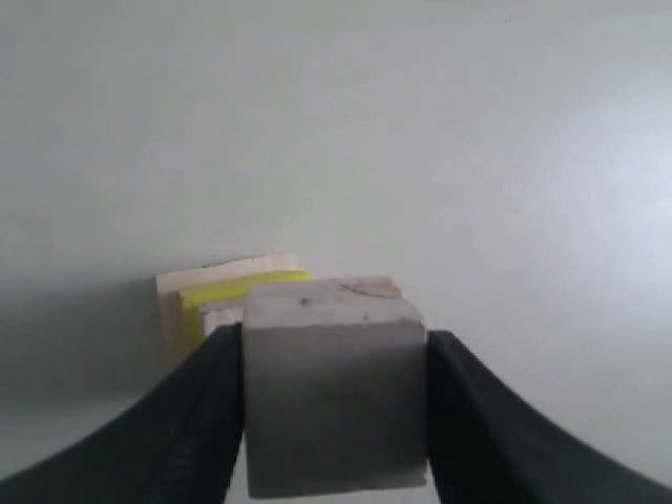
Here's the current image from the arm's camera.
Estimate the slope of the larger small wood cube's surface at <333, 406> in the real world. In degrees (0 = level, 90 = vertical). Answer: 18 deg
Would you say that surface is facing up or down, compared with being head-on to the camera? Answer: down
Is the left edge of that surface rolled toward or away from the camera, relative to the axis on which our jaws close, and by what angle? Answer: 3 deg toward the camera
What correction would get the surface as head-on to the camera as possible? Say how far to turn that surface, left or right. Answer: turn it 4 deg left
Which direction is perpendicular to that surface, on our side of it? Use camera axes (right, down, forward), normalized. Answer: [0.06, 0.17, -0.98]
